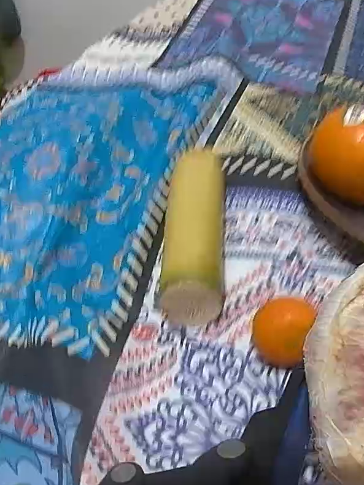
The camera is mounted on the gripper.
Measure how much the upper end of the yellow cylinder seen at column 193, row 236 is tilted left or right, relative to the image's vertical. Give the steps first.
Ends: upper column 201, row 148; lower column 191, row 324
Result: right by 3 degrees

